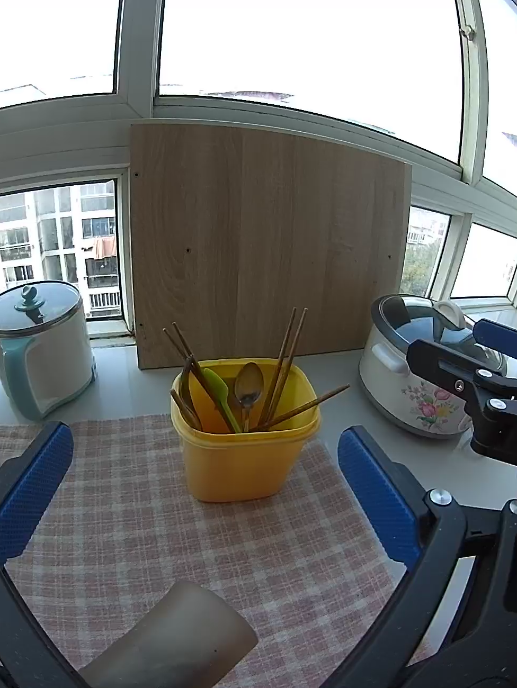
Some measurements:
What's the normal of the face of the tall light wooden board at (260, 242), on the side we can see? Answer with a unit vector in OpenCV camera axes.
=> (0.34, 0.42, -0.84)
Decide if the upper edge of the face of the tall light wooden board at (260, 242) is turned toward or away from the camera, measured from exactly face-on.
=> Toward.
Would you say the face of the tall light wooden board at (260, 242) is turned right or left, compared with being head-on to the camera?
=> Right.
